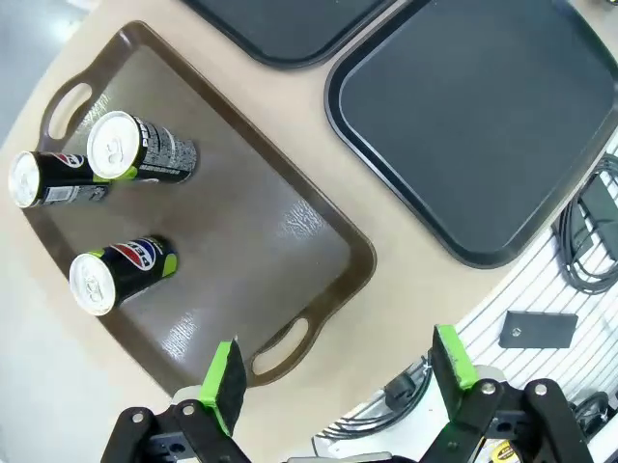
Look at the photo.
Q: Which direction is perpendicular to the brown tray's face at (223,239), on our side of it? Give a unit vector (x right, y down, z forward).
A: (-0.09, 0.12, -0.99)
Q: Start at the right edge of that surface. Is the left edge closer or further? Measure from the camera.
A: Further.
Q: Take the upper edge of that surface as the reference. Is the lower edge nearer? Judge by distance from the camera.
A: No.
